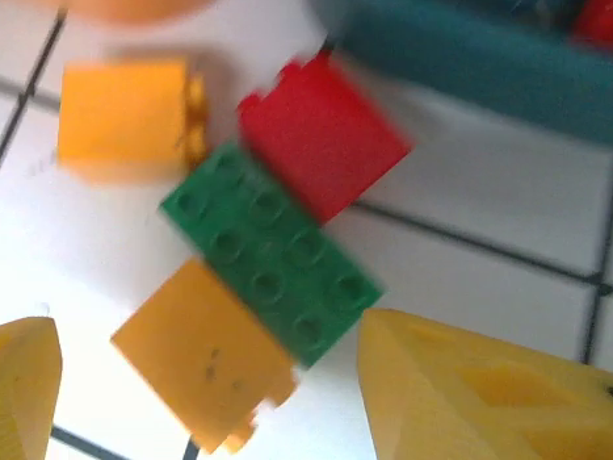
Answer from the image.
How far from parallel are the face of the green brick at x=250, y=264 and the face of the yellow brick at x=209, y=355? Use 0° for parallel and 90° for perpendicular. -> 2°.
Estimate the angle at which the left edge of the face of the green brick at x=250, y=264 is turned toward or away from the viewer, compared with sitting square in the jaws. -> Away from the viewer by 5°.
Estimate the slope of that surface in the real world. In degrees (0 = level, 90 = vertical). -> 1°.
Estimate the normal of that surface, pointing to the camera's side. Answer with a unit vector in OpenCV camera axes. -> (0.11, -0.12, -0.99)
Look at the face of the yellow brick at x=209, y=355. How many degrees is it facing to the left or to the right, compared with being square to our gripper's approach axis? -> To the left by 6°.
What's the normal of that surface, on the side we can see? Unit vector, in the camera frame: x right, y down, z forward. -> (0.11, -0.09, -0.99)
